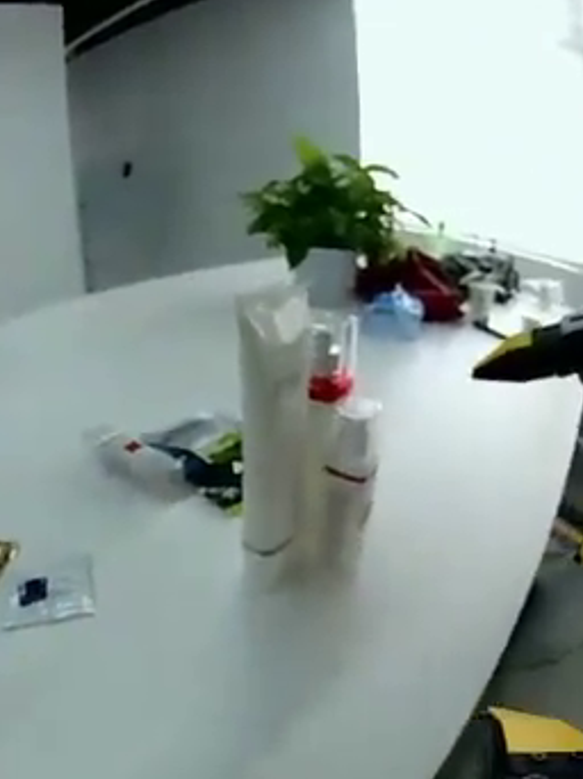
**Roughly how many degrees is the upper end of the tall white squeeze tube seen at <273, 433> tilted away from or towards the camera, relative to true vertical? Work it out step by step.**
Ends: upper <276, 285>; lower <265, 582>
Axis, lower to upper (right, down, forward): [0.05, -0.93, -0.36]
Up: [0.04, -0.92, -0.39]
Result: 2° away

